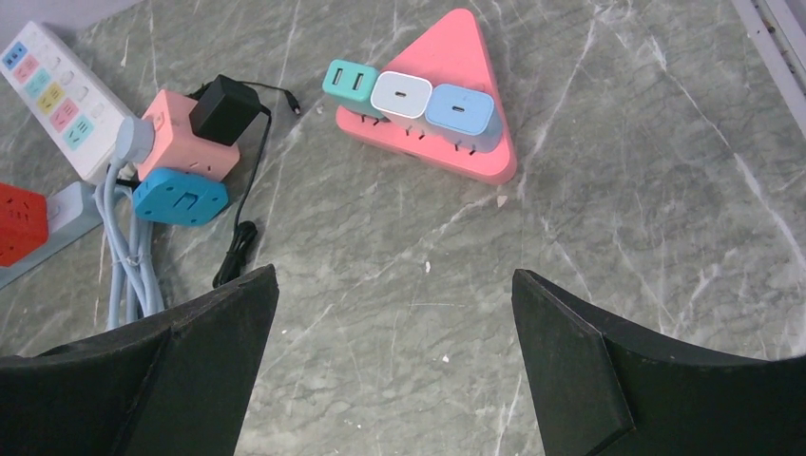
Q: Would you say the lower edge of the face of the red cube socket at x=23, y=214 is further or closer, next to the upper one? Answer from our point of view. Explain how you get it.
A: Normal (right, down, forward): [0.89, -0.44, -0.13]
Result: closer
